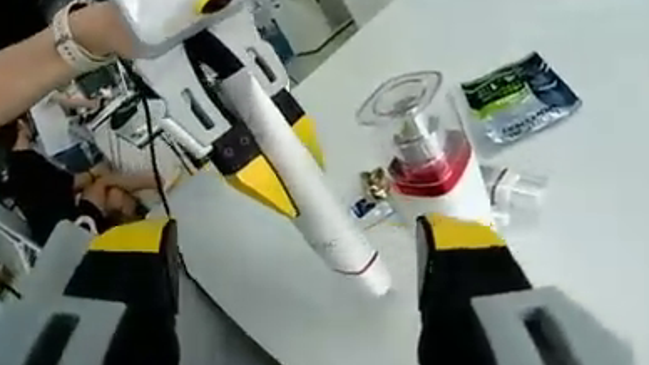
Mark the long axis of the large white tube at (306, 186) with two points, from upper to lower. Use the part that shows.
(238, 71) and (377, 298)
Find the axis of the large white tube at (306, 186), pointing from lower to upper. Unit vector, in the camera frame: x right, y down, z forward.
[-0.48, -0.82, -0.32]
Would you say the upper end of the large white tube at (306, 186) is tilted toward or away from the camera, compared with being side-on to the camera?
toward
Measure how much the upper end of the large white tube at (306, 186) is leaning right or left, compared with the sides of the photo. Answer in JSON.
{"direction": "left", "degrees": 31}
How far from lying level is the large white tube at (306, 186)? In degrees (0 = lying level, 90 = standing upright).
76 degrees
